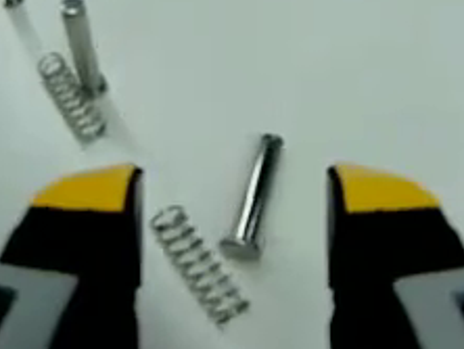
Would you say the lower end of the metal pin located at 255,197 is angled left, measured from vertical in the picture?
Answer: Yes.
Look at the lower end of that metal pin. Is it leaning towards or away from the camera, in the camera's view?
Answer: Towards.
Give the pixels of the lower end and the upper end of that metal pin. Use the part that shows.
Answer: 238,259 and 272,135
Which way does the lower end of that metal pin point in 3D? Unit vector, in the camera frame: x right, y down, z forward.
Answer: (-0.25, 0.81, -0.53)
